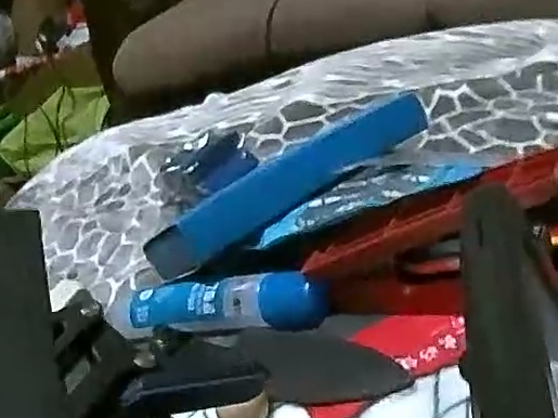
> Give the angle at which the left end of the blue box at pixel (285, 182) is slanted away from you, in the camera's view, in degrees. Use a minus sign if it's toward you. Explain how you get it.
Ends: left (156, 272); right (423, 104)
Axis, right to left (right, down, forward): (-0.75, 0.48, -0.45)
Result: -30
